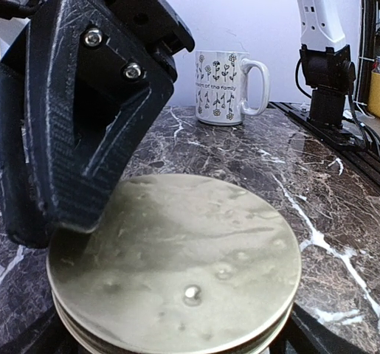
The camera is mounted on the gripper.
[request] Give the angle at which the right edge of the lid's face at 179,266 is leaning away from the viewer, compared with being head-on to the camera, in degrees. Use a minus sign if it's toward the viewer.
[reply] 1
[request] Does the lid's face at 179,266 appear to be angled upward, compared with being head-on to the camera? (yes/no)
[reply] yes
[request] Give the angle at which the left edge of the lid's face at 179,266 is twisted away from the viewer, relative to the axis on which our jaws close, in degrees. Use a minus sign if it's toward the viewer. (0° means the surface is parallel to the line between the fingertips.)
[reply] 0
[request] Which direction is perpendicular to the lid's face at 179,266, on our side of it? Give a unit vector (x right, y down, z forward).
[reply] (0.03, -0.84, -0.54)
